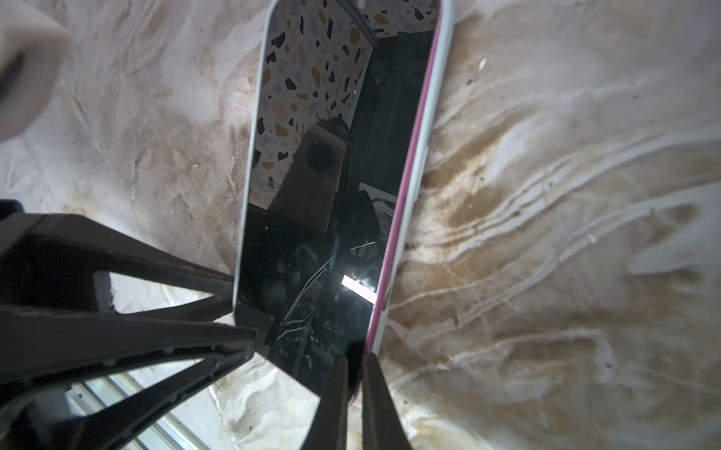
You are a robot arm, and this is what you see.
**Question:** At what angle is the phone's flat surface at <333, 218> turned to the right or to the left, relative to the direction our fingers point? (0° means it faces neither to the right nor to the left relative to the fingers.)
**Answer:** left by 22°

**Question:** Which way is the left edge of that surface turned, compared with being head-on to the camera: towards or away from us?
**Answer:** away

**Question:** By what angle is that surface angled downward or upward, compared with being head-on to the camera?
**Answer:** down by 4°

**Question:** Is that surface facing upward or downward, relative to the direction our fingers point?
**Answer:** up

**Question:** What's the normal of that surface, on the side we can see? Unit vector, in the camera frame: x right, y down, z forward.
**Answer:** x=-0.33, y=0.08, z=-0.94

